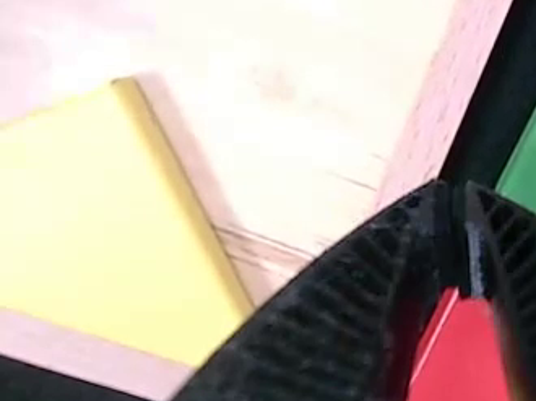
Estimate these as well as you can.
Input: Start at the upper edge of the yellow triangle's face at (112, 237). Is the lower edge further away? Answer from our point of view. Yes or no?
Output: yes
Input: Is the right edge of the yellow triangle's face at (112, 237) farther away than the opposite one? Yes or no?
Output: no
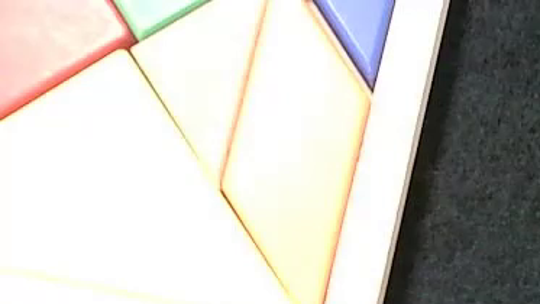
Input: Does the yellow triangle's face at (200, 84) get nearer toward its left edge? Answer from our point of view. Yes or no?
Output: no
